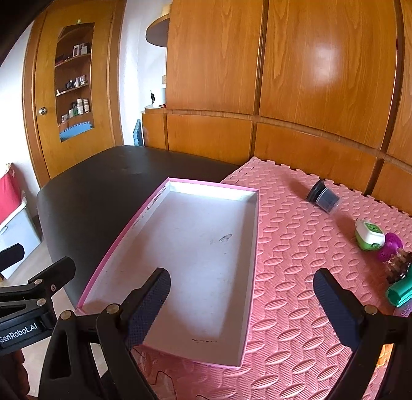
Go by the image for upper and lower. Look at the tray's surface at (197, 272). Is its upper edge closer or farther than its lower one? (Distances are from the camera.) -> Farther.
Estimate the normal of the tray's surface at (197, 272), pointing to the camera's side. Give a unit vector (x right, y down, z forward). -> (-0.01, -0.82, -0.57)
